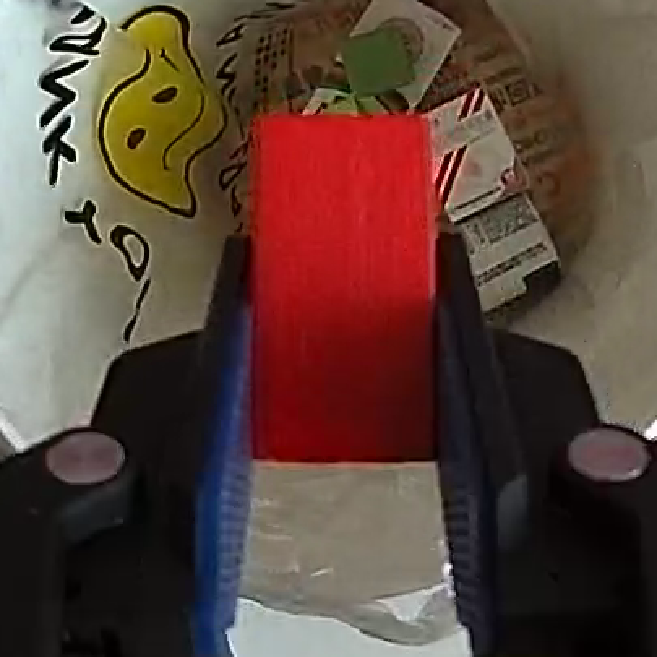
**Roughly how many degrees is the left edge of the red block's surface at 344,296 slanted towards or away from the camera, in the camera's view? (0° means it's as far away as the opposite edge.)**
away by 1 degree

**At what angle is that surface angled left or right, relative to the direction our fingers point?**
left by 2 degrees

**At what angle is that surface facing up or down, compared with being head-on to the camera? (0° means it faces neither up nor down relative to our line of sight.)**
0 degrees

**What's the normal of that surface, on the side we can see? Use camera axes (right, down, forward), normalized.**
[-0.04, 0.04, -1.00]

